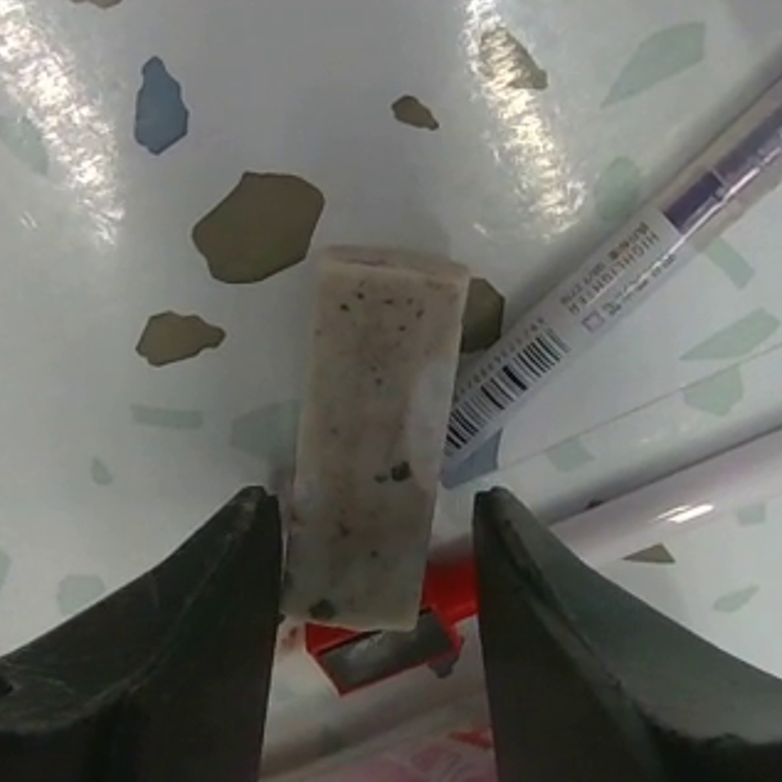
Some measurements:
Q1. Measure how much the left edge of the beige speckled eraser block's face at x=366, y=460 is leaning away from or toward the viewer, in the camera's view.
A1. 2° away from the viewer

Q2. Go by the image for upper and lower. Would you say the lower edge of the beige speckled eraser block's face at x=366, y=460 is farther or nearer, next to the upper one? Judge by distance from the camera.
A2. Farther

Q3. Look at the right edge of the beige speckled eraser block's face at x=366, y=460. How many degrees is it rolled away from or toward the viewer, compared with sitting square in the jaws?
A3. 1° toward the viewer

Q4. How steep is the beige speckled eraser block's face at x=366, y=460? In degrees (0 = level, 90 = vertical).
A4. 18°

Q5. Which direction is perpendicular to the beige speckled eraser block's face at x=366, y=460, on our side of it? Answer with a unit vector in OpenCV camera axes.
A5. [-0.02, 0.28, -0.96]

